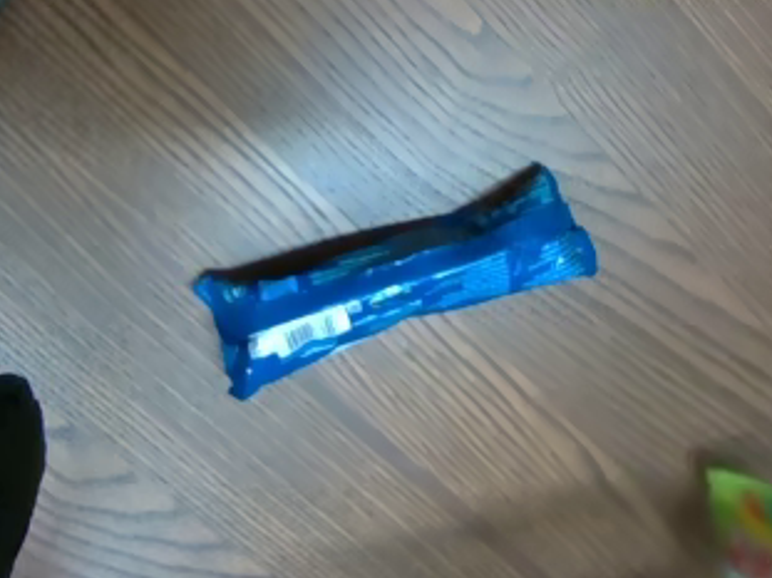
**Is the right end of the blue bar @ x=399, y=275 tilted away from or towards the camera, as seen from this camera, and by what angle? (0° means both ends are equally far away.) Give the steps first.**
Ends: right x=583, y=216; left x=206, y=337
Axis, left to right (right, down, forward): (0.94, -0.30, 0.14)
Result: 10 deg away

